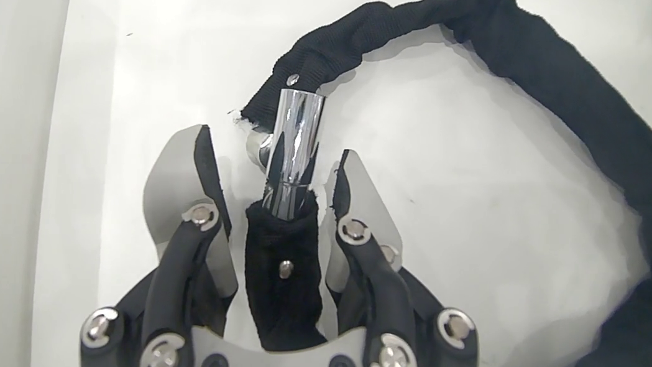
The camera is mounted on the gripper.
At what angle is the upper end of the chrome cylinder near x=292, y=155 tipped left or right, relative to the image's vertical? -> right by 9°
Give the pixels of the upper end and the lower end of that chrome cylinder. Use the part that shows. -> x=303, y=90 and x=282, y=219
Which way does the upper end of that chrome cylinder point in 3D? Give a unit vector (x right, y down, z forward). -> [0.16, -0.99, -0.02]
